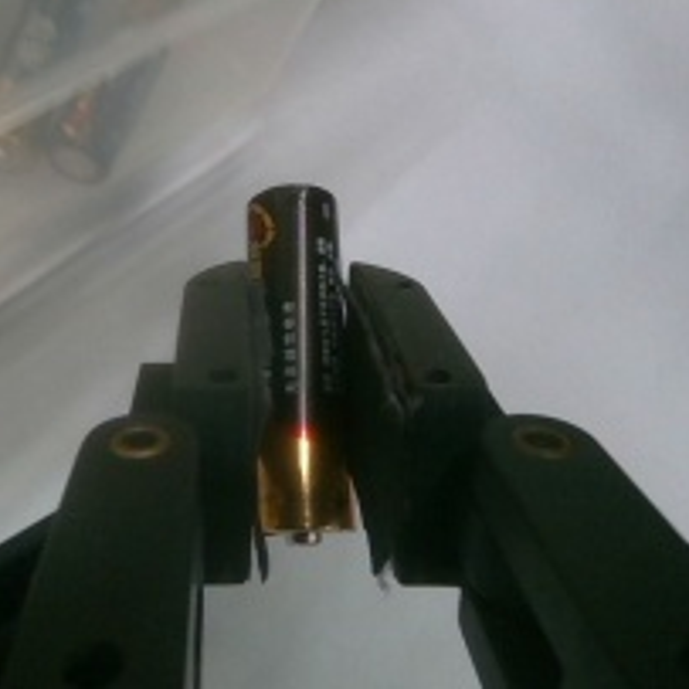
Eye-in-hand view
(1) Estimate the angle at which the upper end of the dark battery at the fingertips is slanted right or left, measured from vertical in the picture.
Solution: 3 degrees left
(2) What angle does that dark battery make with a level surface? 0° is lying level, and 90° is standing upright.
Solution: 11 degrees
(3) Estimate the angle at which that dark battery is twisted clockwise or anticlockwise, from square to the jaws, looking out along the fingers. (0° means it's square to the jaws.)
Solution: 2 degrees anticlockwise
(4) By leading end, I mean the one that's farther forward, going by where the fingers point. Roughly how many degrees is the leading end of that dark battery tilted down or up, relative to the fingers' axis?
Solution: 60 degrees up
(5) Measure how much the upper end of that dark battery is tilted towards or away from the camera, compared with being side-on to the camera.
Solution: 7 degrees away from the camera
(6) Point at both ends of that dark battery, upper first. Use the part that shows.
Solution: column 295, row 187 and column 311, row 541
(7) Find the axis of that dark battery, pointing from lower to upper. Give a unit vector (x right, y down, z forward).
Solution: x=-0.05, y=-0.99, z=0.13
